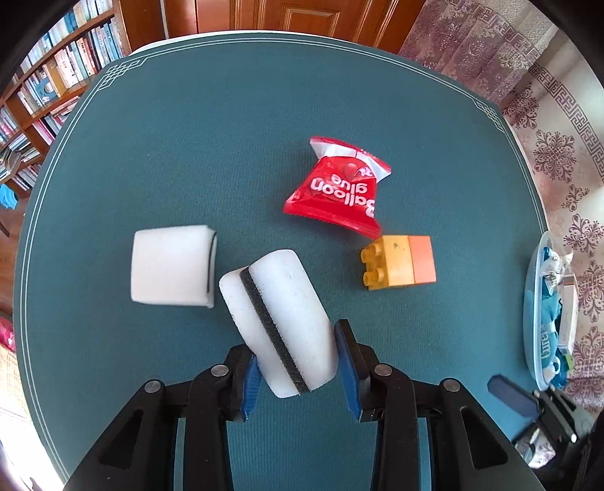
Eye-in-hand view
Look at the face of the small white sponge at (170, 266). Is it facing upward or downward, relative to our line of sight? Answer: up
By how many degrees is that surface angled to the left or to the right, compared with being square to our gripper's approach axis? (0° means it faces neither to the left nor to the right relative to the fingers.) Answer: 10° right
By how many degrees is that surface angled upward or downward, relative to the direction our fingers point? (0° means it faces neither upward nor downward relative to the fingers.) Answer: 24° up
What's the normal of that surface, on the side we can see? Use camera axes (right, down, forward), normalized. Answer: [0.16, -0.23, -0.96]
